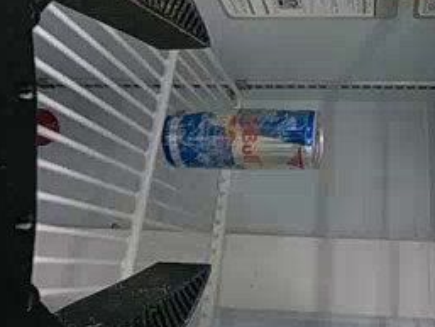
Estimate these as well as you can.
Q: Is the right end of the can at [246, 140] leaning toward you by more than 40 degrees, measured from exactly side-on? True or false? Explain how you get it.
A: Ends: right [322, 142]; left [163, 138]
Axis, left to right (right, down, forward): [0.93, 0.03, -0.37]
Result: false
